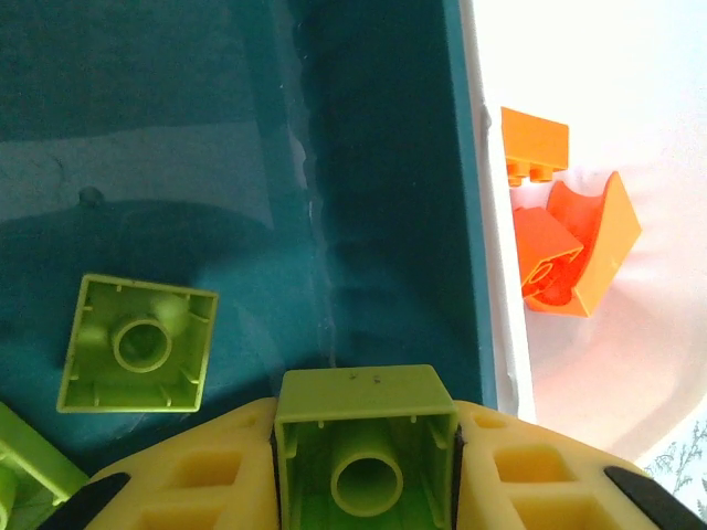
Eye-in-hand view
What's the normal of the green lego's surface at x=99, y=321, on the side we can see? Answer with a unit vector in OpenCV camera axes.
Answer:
(0.50, 0.08, -0.86)
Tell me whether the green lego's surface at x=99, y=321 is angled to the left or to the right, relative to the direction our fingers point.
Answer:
to the right
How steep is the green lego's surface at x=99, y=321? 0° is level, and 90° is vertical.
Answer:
4 degrees
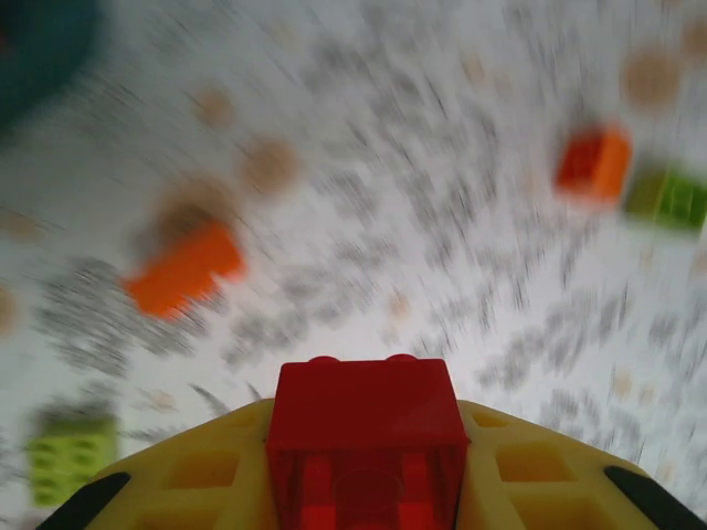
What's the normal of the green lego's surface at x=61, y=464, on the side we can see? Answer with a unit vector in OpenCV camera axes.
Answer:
(0.14, 0.08, -0.99)
